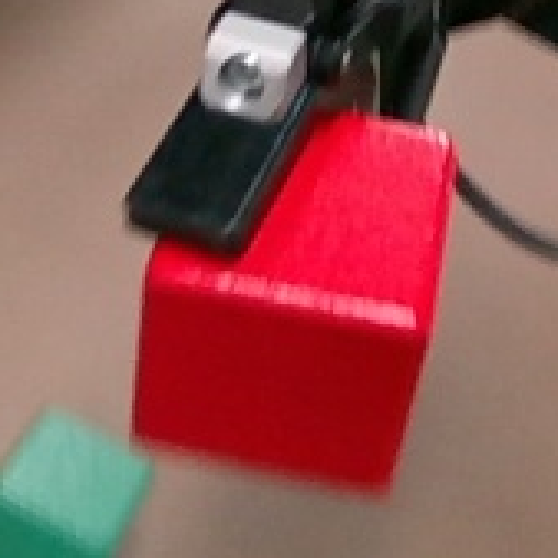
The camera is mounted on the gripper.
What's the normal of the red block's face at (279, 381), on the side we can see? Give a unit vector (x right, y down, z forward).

[-0.23, 0.60, -0.77]

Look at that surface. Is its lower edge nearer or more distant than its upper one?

More distant.

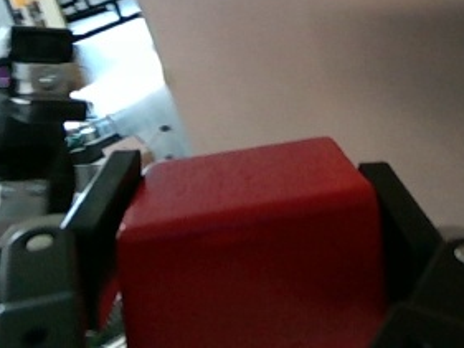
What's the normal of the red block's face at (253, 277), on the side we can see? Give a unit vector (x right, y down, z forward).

[0.08, 0.30, -0.95]

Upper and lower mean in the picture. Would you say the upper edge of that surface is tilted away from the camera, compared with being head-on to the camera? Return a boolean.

False

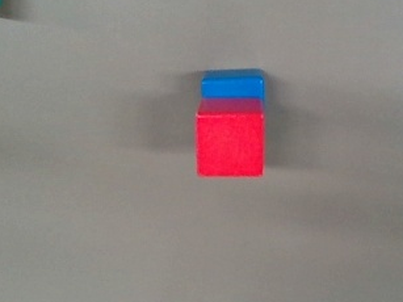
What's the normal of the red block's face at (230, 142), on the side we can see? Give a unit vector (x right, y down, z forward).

[-0.13, 0.26, -0.96]

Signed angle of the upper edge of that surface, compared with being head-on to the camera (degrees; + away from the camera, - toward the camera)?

-14

